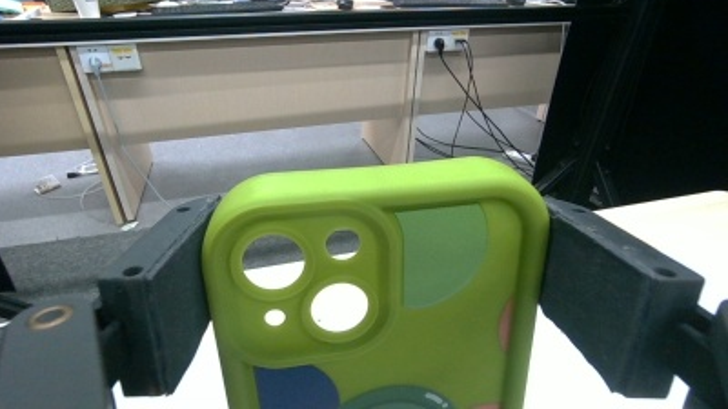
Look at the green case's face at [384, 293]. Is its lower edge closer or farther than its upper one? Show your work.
Normal (right, down, forward): x=0.14, y=0.29, z=-0.95
Result: farther

